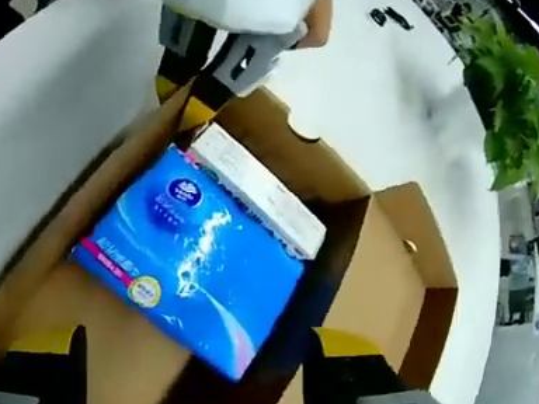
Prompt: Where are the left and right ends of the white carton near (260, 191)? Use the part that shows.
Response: (198, 133) and (319, 251)

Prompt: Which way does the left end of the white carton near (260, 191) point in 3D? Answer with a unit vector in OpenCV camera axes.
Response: [-0.70, -0.68, -0.23]

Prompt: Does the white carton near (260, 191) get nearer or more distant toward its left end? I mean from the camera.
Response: Nearer.

